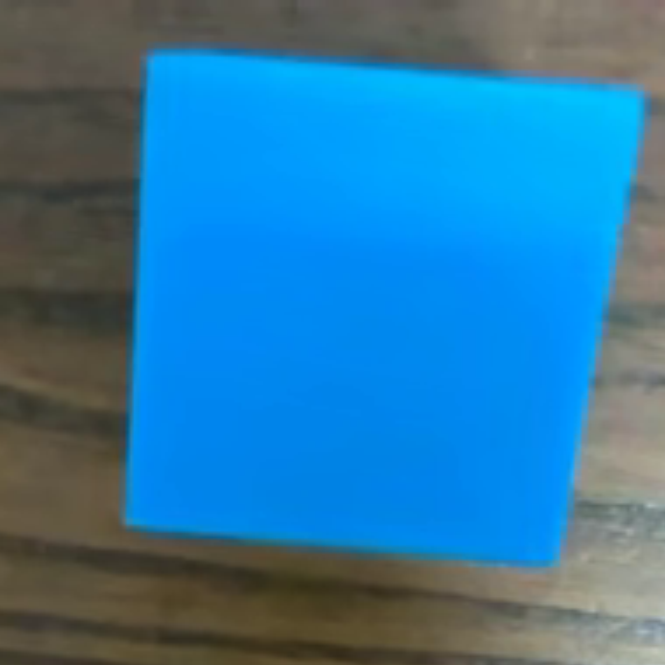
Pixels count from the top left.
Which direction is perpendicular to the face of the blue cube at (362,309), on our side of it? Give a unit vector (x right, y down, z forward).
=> x=0.00, y=0.04, z=-1.00
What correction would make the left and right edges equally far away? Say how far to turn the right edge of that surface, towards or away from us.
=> turn it 1° towards us
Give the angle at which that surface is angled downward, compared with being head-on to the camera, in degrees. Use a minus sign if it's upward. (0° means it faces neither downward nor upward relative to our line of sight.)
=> 1
